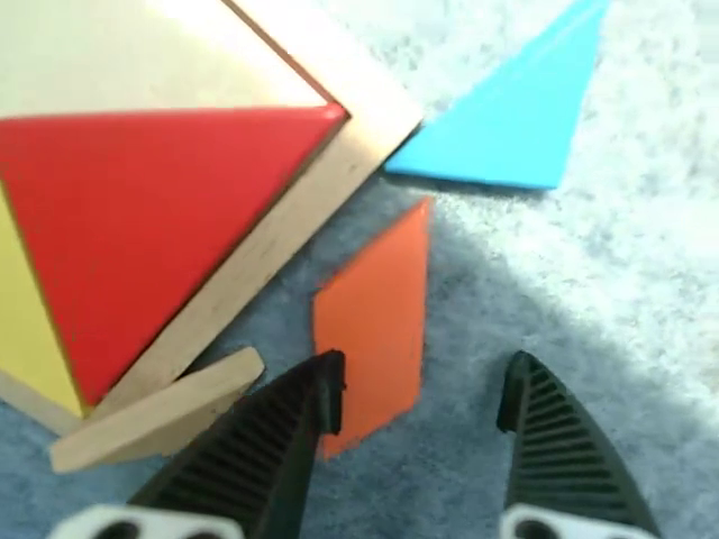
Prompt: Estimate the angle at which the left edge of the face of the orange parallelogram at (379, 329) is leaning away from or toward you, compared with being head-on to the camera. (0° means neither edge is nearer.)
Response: away by 3 deg

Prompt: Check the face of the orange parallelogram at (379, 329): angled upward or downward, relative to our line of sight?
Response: down

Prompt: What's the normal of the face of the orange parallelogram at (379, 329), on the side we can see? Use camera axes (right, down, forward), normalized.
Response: x=-0.07, y=0.43, z=-0.90

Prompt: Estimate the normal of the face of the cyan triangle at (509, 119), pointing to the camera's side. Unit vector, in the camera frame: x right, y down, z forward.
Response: x=-0.05, y=0.39, z=-0.92

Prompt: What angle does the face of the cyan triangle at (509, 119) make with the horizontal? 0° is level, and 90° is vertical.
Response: 2 deg

